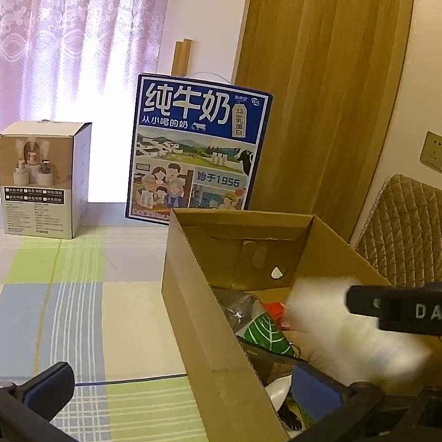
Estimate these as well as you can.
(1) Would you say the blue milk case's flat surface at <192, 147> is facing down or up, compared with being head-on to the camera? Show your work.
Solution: Normal (right, down, forward): x=-0.04, y=0.40, z=-0.92
Result: down
